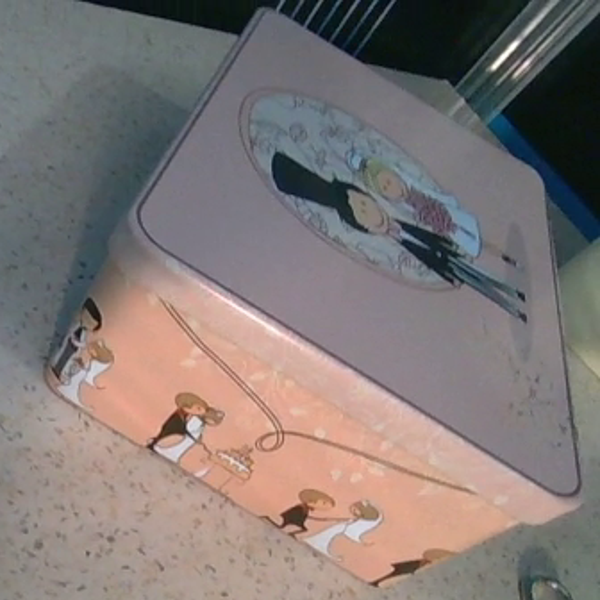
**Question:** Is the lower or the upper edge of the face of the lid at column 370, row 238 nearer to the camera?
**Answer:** lower

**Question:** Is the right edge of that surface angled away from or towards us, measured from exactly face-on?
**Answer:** away

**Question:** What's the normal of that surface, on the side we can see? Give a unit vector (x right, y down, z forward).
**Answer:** x=0.58, y=-0.63, z=-0.52

